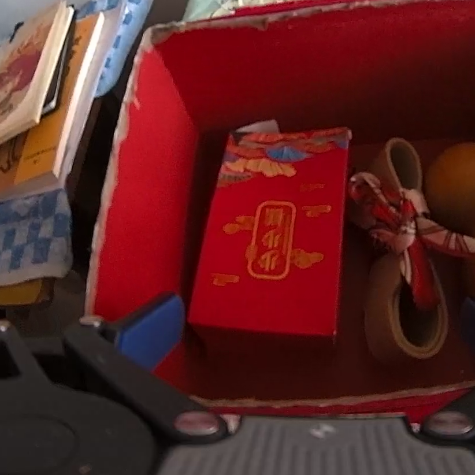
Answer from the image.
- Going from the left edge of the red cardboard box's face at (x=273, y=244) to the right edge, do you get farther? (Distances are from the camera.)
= no
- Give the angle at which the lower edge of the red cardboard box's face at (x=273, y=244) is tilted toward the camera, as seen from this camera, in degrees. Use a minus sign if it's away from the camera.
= 25
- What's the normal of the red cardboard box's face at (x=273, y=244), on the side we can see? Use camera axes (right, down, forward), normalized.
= [-0.28, -0.42, -0.86]
